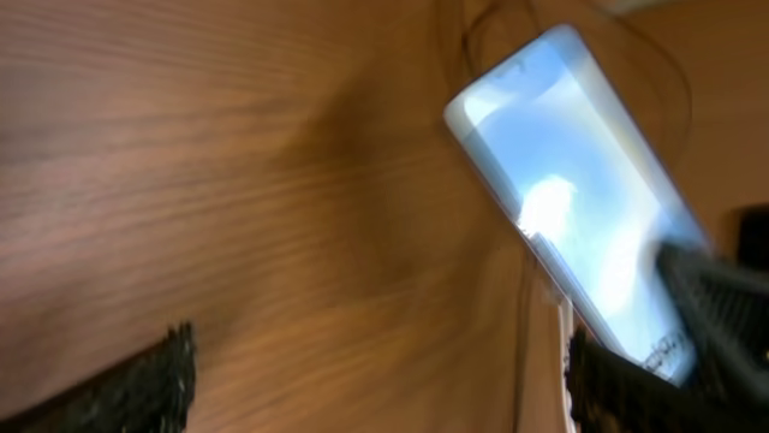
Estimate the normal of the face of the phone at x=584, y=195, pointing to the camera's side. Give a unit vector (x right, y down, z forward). (0.33, -0.06, -0.94)
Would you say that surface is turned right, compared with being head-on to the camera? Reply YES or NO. YES
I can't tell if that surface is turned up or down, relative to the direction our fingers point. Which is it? Up.
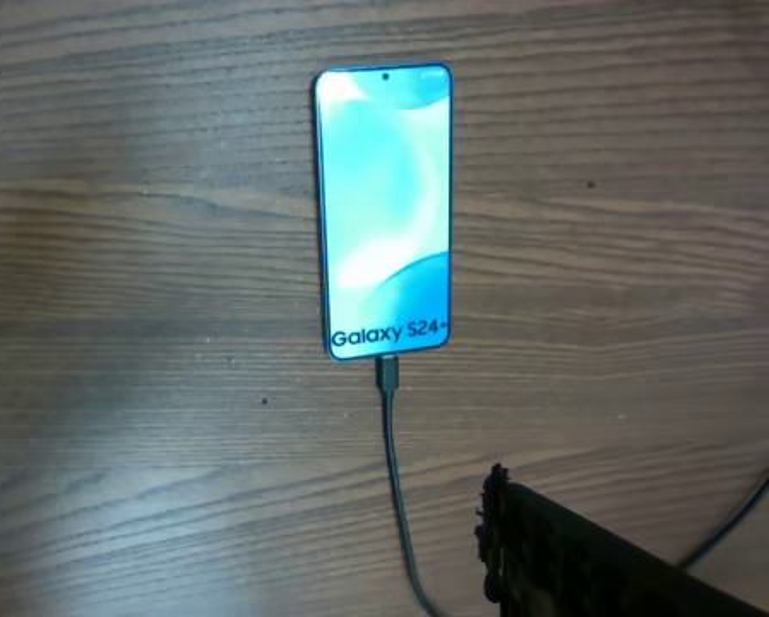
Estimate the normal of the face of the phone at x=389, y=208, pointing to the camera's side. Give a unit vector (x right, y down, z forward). (0.39, 0.24, -0.89)
